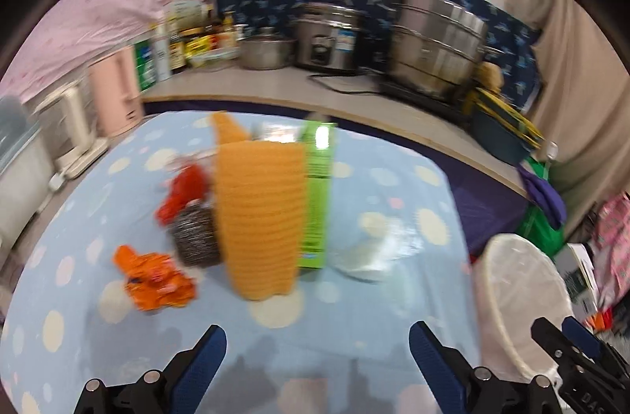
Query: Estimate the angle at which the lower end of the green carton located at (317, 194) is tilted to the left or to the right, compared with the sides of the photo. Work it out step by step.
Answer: Ends: lower (313, 268); upper (321, 121)
Result: 3° to the left
